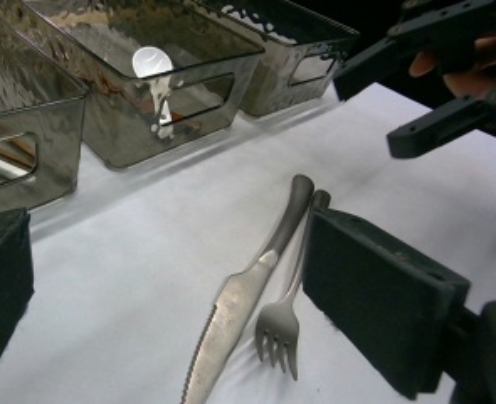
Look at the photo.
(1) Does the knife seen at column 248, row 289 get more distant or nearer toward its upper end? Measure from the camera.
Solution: more distant
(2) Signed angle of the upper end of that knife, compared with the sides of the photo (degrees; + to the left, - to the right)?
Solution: -31
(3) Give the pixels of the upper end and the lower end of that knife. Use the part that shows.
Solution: column 313, row 179 and column 180, row 401
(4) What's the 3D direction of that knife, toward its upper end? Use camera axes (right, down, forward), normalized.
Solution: (0.38, -0.51, 0.77)
